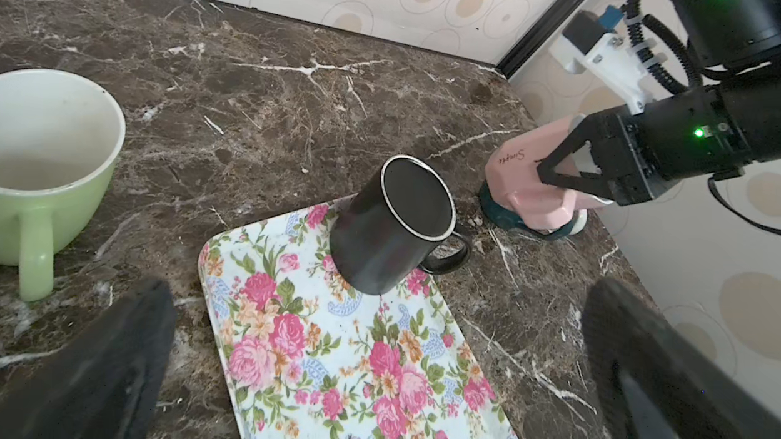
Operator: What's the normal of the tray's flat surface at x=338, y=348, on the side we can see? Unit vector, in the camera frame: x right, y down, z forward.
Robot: [0.52, -0.49, -0.70]
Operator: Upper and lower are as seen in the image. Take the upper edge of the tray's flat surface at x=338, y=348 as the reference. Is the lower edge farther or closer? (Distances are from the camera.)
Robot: closer
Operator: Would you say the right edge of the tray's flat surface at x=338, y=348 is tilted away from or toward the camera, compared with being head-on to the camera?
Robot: away
